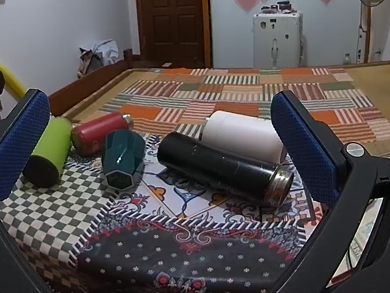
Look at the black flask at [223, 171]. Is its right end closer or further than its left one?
Closer
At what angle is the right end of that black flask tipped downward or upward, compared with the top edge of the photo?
Downward by 21 deg
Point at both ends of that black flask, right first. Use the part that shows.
[287, 193] and [159, 143]
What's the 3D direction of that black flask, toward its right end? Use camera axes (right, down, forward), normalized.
[0.79, 0.34, -0.51]
